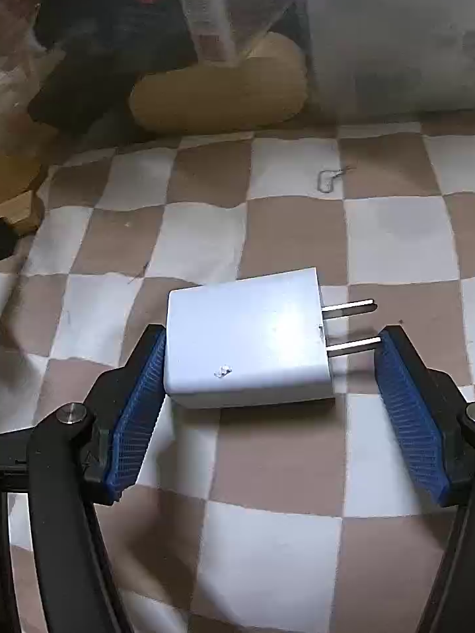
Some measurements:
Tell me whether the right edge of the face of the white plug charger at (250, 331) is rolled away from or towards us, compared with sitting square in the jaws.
Towards.

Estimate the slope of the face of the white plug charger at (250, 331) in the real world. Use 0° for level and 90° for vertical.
4 deg.

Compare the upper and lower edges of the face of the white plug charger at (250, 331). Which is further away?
Upper.

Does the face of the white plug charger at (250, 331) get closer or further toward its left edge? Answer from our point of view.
Further.

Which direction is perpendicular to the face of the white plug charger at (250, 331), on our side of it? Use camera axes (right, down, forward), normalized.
[-0.26, -0.47, -0.84]

